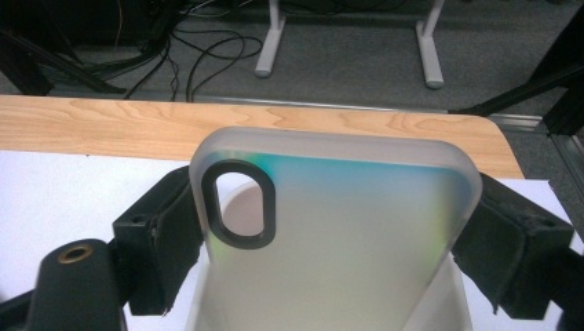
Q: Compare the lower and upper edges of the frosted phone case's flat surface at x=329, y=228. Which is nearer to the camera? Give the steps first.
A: Normal (right, down, forward): x=-0.06, y=0.51, z=-0.86
Result: upper
